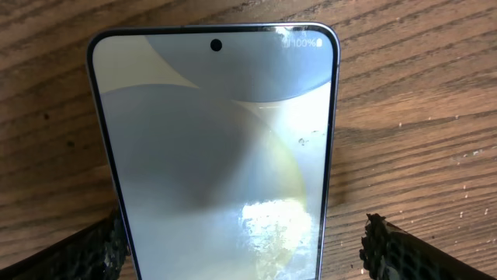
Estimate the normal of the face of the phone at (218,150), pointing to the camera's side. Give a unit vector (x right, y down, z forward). x=0.10, y=0.34, z=-0.94
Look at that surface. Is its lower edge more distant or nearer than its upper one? more distant
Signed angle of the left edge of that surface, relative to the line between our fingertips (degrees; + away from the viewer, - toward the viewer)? -6
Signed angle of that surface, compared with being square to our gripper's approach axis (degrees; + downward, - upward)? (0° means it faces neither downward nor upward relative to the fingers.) -6
